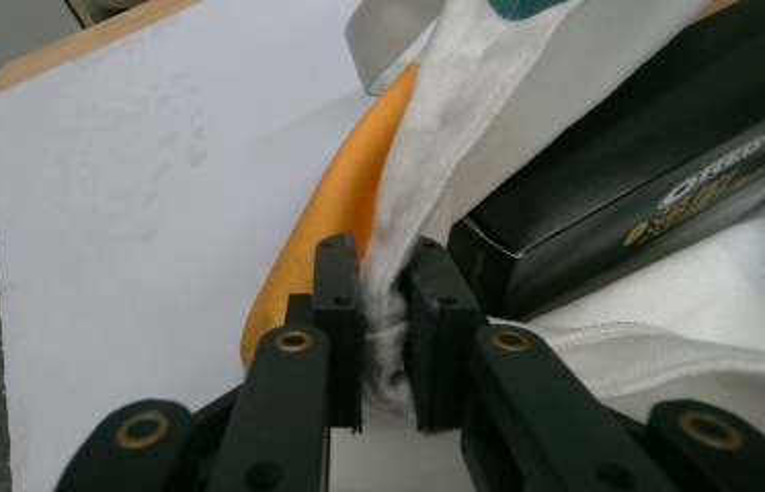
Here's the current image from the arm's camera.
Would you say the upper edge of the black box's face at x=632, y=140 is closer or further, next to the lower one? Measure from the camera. Further
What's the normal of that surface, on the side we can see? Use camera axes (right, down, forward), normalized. x=-0.06, y=-0.55, z=-0.83
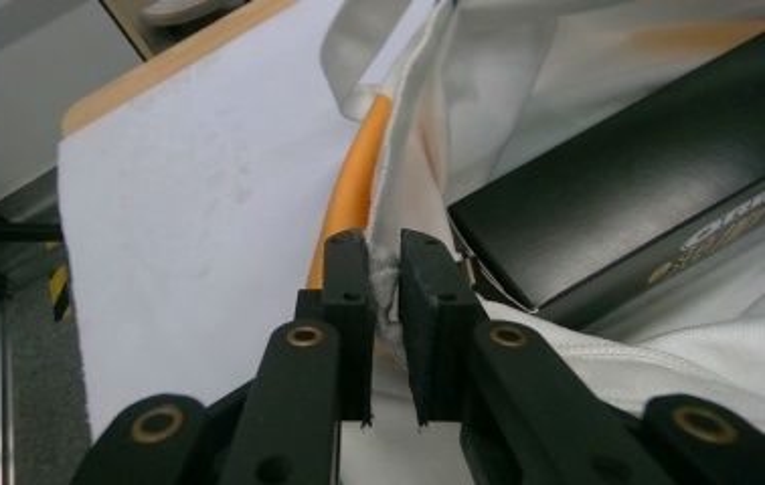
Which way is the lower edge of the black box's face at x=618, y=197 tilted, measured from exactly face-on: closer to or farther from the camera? Closer
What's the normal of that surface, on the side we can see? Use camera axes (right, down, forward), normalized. x=-0.18, y=-0.52, z=-0.83
